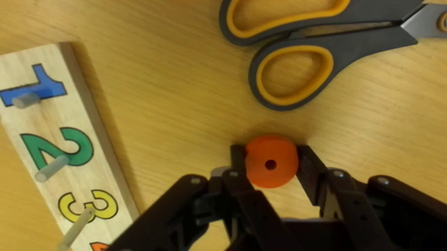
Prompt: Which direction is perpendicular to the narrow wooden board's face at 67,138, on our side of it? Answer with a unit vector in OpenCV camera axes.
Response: x=0.01, y=0.36, z=-0.93

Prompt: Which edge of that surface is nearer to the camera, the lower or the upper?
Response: upper

